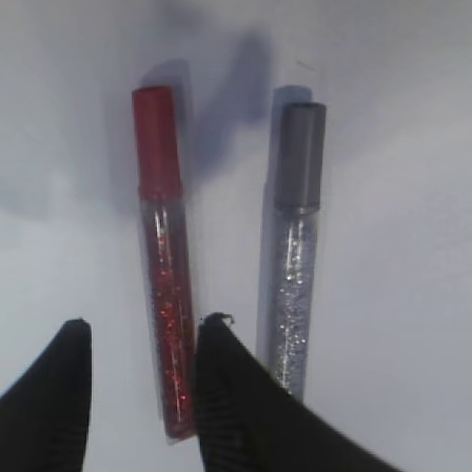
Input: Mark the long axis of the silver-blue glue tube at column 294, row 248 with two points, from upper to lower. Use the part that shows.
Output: column 303, row 103 and column 287, row 397
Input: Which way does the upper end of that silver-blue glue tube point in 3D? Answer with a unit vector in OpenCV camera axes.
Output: [0.01, -0.92, -0.39]
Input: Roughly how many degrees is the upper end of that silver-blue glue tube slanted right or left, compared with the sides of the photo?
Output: Right by 3°
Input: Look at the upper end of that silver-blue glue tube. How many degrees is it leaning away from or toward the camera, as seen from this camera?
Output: Toward the camera by 26°
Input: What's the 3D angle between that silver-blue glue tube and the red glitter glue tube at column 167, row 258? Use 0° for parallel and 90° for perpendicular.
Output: 3°
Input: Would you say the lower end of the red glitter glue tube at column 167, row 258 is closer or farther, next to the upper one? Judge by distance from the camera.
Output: Farther
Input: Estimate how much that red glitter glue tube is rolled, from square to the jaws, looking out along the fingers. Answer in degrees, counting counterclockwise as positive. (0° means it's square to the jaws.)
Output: 6
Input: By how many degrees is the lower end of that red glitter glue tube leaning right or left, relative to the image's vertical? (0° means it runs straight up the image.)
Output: Right by 5°
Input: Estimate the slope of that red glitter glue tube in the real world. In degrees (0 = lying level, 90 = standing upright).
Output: 1°
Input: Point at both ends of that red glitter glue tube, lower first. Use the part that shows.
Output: column 182, row 439 and column 152, row 87
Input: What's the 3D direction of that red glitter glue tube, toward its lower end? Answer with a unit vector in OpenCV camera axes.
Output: [0.03, 0.93, 0.37]
